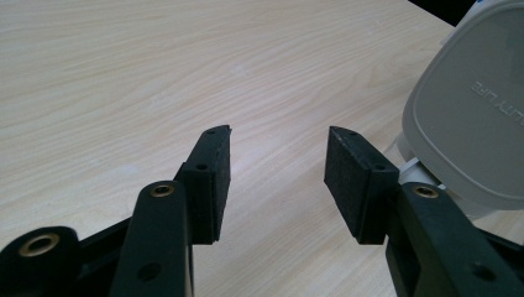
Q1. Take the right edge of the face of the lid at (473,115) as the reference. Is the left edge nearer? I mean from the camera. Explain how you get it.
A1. Normal (right, down, forward): x=-0.84, y=0.36, z=-0.40
Result: no

